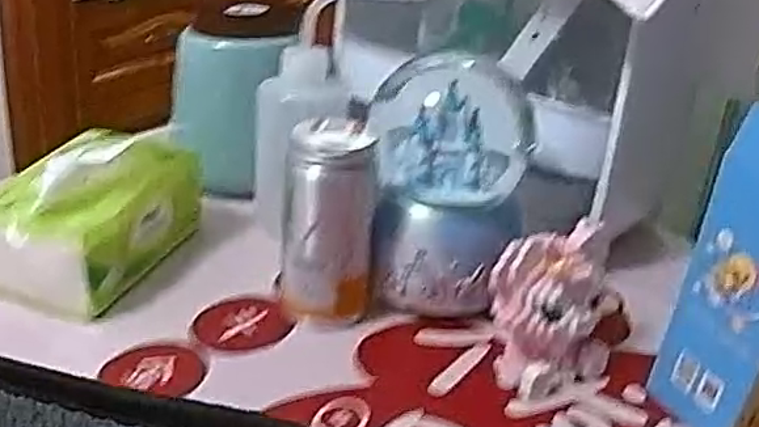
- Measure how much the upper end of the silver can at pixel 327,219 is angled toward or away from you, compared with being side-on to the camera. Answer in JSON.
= {"direction": "toward", "degrees": 20}
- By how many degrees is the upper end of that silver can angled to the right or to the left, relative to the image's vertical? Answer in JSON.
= {"direction": "right", "degrees": 3}
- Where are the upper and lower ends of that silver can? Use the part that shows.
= 333,117 and 322,321
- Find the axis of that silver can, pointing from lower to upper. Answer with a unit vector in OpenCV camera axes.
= (0.08, -0.94, -0.33)
